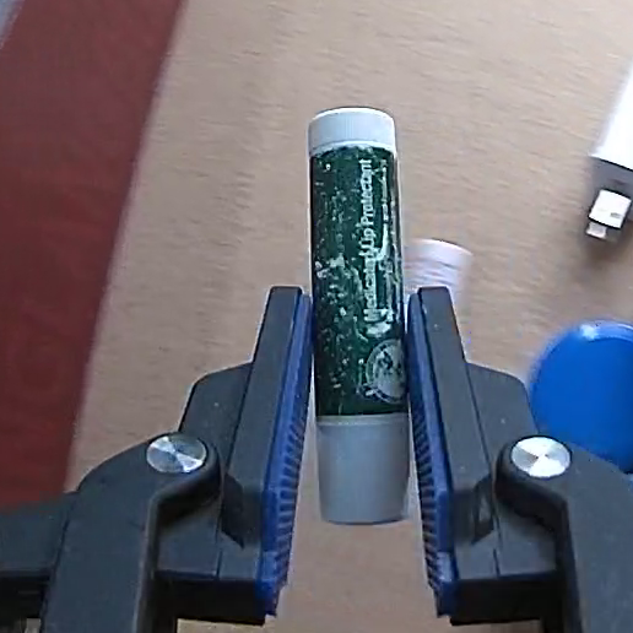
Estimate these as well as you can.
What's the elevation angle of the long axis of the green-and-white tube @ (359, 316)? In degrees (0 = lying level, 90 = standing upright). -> 15°
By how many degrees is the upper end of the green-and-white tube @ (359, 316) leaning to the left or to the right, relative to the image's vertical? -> left by 1°
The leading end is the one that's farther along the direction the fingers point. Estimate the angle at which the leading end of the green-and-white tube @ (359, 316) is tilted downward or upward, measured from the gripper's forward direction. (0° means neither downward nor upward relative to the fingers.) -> up by 58°
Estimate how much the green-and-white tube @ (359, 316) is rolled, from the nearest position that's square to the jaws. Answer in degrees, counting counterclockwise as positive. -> 1
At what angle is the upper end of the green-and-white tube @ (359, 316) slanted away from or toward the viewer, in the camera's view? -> away by 2°
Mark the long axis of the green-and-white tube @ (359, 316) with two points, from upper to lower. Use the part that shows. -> (355, 108) and (362, 523)
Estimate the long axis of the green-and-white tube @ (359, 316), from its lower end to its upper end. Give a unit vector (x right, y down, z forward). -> [-0.01, -1.00, 0.04]
